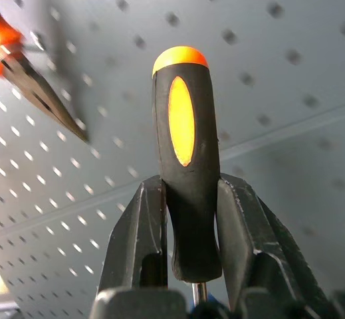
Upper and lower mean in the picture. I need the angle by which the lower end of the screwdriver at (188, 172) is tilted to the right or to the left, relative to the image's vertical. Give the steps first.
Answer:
Ends: lower (201, 303); upper (176, 46)
Result: right by 6°
